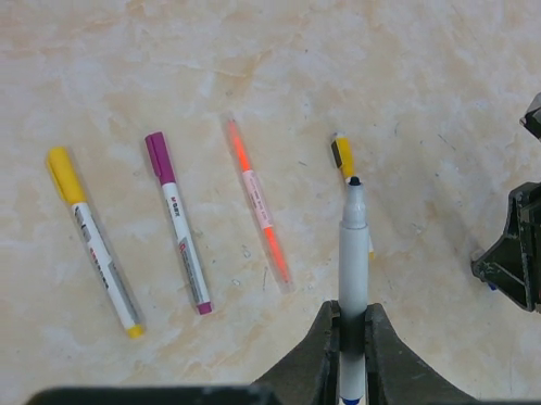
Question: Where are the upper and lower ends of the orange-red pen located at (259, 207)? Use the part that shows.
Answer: (228, 119) and (289, 290)

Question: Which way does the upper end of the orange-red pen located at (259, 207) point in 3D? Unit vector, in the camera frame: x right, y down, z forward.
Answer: x=-0.32, y=-0.92, z=0.22

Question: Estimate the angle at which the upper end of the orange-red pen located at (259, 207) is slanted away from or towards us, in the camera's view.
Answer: Away from us by 13 deg.

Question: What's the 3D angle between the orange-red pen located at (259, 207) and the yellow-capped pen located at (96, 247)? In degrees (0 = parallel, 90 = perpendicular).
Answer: 5 deg.

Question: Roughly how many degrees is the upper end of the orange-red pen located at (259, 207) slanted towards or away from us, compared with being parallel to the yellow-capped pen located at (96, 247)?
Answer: 0 deg.

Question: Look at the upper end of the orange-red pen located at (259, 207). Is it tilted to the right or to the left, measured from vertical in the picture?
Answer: To the left.

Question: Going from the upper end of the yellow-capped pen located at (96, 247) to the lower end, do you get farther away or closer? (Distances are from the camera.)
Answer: Closer.

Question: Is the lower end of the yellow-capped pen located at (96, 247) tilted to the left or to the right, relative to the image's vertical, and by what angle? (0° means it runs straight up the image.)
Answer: To the right by 24 deg.

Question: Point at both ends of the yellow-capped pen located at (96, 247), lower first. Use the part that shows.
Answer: (137, 337) and (52, 148)

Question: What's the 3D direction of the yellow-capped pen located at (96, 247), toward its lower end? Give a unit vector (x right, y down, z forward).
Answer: x=0.41, y=0.89, z=-0.23

